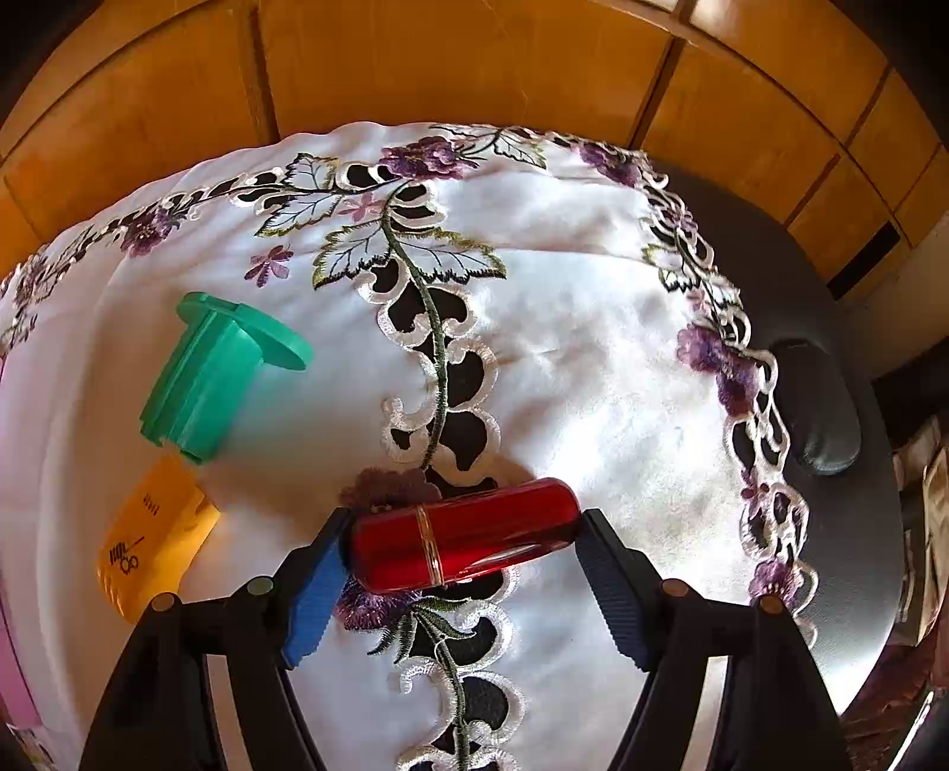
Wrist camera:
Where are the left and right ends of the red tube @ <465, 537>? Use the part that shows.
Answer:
<349, 560> and <579, 506>
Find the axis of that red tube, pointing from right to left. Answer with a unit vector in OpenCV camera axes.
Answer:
[-0.96, 0.16, -0.24]
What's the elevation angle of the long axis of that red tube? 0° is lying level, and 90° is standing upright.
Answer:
2°
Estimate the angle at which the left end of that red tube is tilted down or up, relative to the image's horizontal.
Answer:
down by 13°
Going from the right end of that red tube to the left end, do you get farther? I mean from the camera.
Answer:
no
